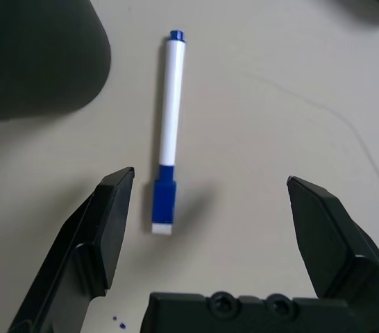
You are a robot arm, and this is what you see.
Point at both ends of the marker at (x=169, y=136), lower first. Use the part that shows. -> (x=161, y=234) and (x=177, y=30)
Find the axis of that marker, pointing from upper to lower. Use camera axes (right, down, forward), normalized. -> [-0.09, 0.99, 0.13]
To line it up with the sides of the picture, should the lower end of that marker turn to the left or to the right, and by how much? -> turn it 4 degrees to the right
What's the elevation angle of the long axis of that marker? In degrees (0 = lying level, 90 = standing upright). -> 2 degrees
